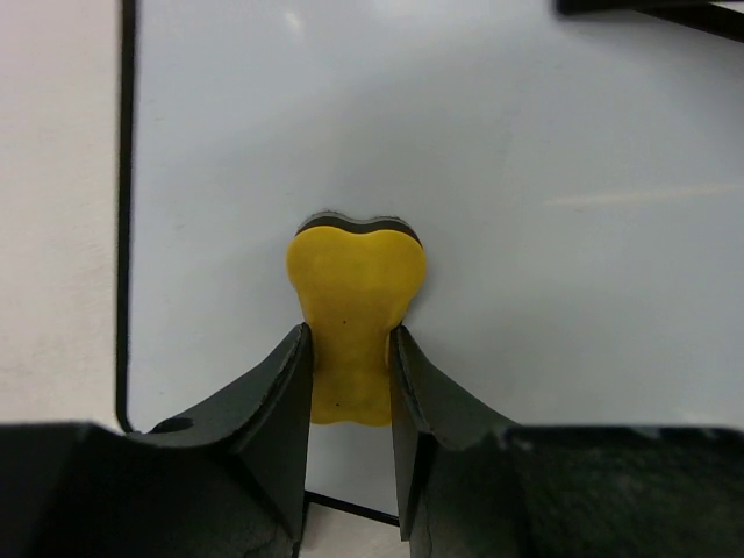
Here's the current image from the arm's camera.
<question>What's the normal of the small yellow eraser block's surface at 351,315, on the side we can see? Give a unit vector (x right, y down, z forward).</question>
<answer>(-0.01, 0.39, -0.92)</answer>
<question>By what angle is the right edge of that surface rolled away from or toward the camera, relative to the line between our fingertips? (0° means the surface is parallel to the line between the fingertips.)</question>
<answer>0°.</answer>
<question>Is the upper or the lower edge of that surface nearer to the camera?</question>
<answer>The upper edge.</answer>
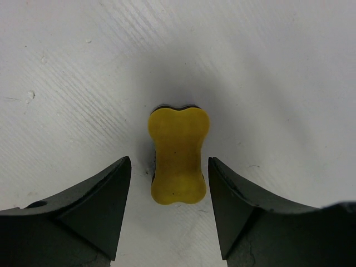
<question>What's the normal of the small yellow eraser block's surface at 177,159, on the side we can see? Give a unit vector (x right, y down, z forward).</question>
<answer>(0.05, 0.30, -0.95)</answer>
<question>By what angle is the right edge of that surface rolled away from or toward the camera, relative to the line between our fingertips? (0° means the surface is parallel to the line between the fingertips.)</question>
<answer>4° away from the camera.</answer>
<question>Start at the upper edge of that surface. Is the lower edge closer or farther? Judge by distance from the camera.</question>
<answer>Farther.</answer>
